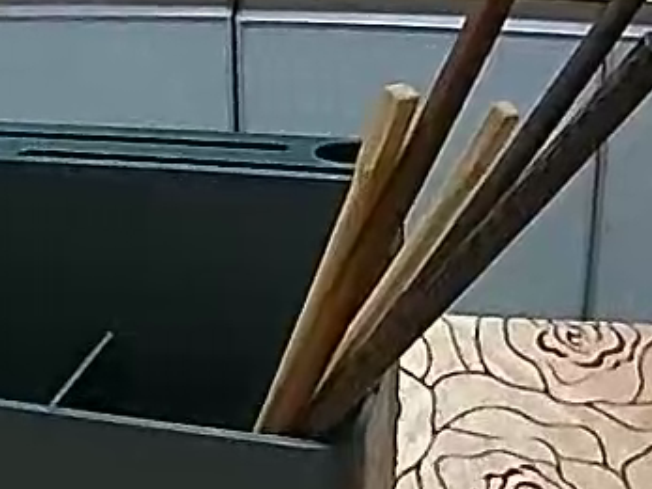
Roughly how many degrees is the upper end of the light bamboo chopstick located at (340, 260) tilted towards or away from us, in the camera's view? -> Towards us by 32°
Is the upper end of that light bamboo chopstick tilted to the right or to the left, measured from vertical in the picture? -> To the right
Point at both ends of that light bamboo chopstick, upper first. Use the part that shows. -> (404, 83) and (274, 437)
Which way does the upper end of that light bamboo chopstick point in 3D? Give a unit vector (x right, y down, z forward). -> (0.29, -0.81, -0.51)
